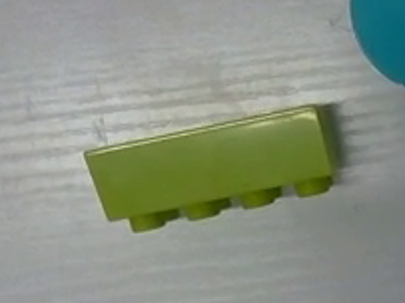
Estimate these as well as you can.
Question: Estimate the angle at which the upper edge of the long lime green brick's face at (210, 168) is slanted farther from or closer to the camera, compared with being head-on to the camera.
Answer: 4 deg closer to the camera

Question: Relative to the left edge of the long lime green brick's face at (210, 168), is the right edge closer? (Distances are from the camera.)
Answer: Yes

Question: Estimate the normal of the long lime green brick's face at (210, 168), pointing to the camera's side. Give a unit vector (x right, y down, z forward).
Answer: [-0.24, 0.05, -0.97]

